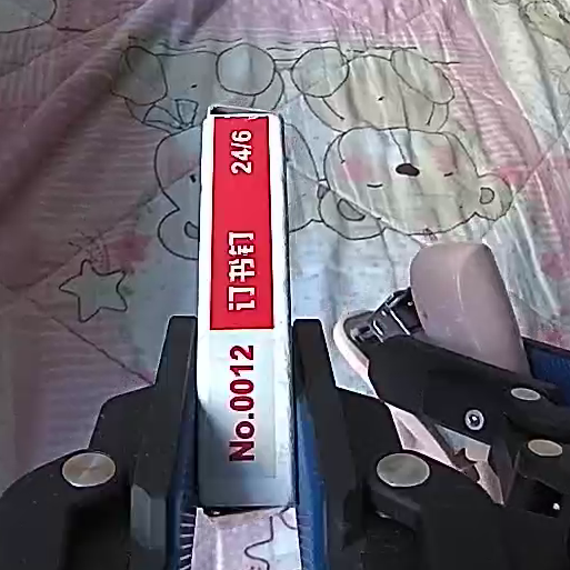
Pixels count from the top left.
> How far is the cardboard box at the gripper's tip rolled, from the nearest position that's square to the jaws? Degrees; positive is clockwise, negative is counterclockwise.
0
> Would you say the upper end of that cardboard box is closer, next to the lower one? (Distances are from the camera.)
no
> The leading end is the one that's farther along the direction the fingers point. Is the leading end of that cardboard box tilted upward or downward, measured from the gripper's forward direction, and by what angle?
46 degrees upward
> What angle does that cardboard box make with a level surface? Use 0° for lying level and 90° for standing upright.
9 degrees
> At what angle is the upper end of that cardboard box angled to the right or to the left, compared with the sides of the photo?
0 degrees
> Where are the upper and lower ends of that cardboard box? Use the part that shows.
(245, 109) and (247, 509)
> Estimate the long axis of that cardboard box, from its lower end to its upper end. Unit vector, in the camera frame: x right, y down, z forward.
(-0.03, -0.95, 0.31)
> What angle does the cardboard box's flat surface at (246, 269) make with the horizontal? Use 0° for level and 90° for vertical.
12 degrees
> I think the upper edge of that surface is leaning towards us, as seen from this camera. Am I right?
no
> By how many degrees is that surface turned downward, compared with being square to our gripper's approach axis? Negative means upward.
-45
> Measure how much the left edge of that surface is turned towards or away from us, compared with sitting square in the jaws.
2 degrees towards us
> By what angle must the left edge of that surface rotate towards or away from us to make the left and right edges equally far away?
turn it 3 degrees away from us
